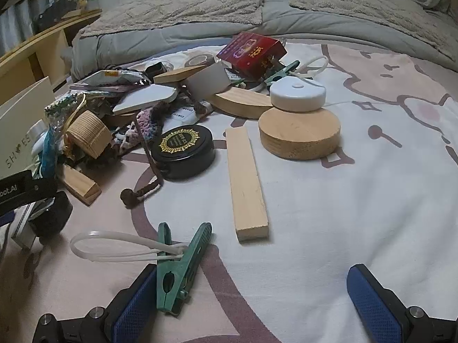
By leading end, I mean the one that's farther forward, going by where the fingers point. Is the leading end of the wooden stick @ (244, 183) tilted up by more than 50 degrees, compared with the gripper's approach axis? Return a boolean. False
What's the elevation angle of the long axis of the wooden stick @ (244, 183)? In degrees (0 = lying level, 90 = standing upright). 2 degrees
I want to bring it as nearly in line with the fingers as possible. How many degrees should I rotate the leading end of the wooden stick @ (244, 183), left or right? Turn it right by 11 degrees
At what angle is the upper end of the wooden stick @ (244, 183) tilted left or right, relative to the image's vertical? Left by 9 degrees
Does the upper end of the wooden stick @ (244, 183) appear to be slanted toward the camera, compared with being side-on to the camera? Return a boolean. False
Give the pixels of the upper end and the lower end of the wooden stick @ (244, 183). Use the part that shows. (235, 125) and (254, 241)
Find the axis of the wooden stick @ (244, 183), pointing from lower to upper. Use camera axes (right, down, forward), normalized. [-0.06, -0.66, 0.75]
